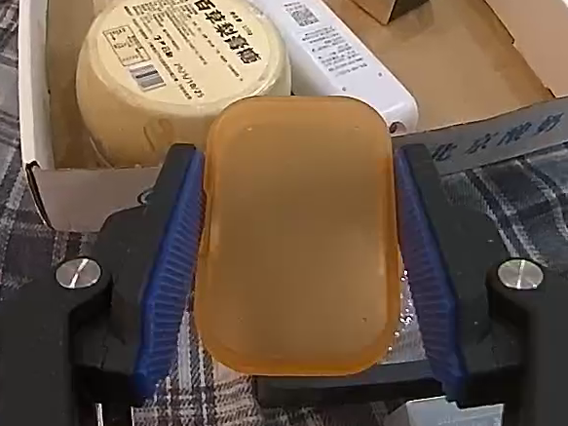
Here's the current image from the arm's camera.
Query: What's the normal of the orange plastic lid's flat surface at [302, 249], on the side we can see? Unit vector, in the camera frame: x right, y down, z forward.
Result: x=0.00, y=-0.04, z=-1.00
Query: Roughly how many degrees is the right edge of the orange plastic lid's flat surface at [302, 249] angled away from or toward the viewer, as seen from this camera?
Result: Away by 2 degrees
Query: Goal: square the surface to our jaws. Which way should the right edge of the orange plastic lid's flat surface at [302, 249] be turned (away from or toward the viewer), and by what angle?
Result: 0 degrees
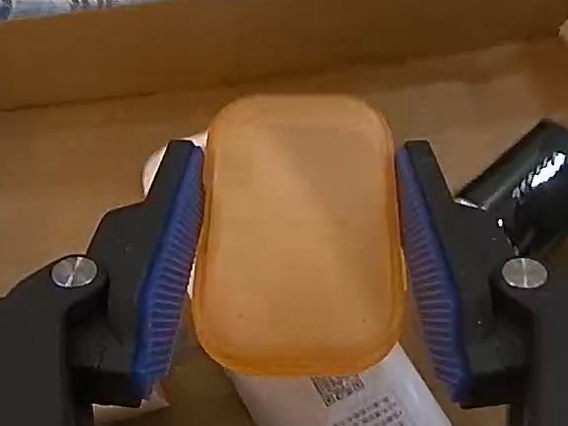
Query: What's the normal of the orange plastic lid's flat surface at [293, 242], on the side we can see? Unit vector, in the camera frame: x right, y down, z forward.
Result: x=0.00, y=-0.24, z=-0.97
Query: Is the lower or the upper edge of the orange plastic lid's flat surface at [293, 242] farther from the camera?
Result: Upper
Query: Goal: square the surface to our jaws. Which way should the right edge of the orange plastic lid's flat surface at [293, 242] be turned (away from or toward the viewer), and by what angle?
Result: Turn it toward the viewer by 1 degree
